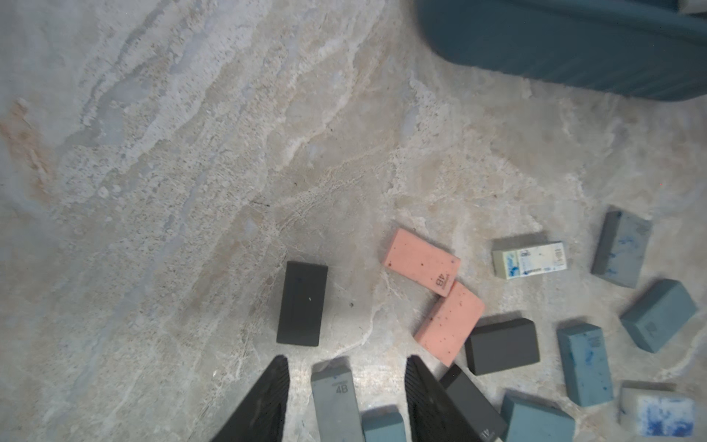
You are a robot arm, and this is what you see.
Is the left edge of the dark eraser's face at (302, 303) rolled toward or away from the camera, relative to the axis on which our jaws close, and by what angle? 6° toward
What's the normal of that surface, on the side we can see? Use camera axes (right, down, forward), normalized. x=0.13, y=-0.06, z=-0.99
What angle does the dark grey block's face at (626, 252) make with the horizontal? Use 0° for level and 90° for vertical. 1°
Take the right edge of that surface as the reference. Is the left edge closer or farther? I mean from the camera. closer
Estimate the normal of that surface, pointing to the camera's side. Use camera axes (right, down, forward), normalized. x=0.09, y=-0.05, z=-0.99
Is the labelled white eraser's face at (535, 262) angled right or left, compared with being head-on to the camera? right
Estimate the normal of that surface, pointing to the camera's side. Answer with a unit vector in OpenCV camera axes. x=0.09, y=-0.05, z=-0.99
